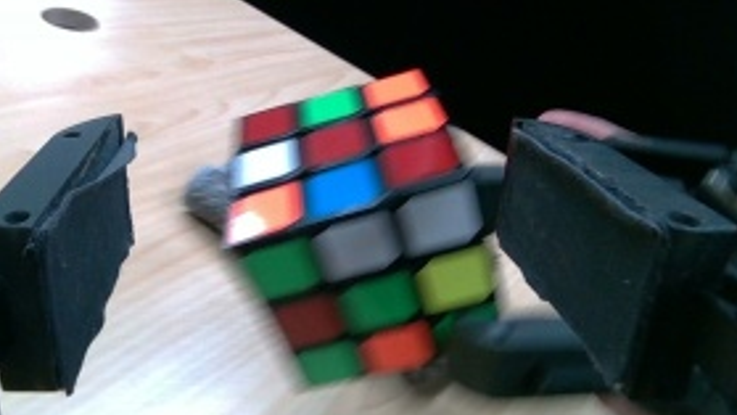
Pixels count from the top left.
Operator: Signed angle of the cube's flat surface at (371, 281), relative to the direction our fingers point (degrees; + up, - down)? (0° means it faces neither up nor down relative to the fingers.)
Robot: -4
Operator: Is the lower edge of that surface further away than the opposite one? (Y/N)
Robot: Y
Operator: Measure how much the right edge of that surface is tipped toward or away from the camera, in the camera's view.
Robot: Away by 18 degrees
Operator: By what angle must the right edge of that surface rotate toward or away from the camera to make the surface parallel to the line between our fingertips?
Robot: Turn it toward the camera by 6 degrees
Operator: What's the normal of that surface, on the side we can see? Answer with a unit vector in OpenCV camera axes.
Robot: (0.26, 0.46, -0.85)
